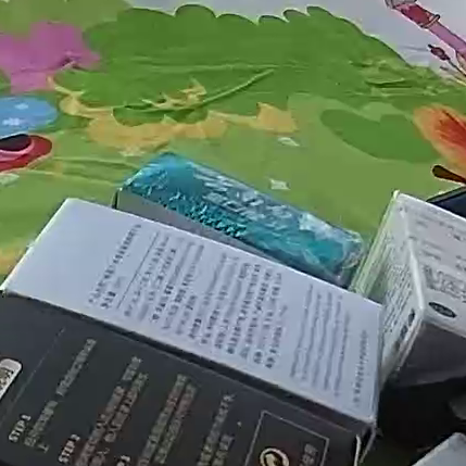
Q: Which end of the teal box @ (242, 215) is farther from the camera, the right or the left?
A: The left end.
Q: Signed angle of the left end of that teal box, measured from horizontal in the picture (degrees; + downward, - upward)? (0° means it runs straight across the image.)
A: -22
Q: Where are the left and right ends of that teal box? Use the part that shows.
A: (123, 172) and (358, 266)
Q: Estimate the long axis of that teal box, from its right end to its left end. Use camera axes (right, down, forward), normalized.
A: (-0.91, -0.35, 0.22)
